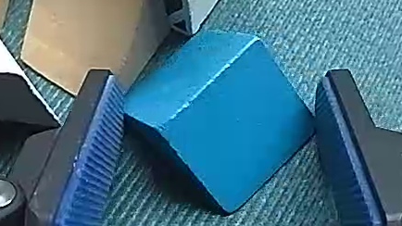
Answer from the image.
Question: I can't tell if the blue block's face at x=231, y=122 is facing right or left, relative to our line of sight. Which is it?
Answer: Right.

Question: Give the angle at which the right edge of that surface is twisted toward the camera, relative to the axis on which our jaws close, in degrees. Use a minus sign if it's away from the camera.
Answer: -31

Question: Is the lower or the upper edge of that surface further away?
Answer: Lower.

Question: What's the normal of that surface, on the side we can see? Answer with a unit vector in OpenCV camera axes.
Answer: [0.49, 0.22, -0.84]

